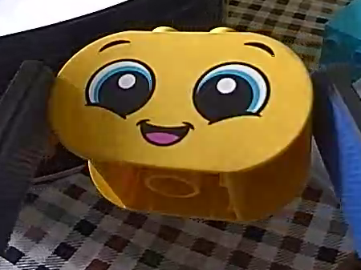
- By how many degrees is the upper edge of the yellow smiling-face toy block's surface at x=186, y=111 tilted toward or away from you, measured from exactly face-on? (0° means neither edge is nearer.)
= 32 deg away
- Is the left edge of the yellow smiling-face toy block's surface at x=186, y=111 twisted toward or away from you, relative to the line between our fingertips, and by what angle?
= 10 deg away
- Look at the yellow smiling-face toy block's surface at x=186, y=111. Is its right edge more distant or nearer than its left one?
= nearer
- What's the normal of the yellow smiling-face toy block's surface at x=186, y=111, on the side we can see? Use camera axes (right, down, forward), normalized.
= [-0.16, -0.49, -0.86]
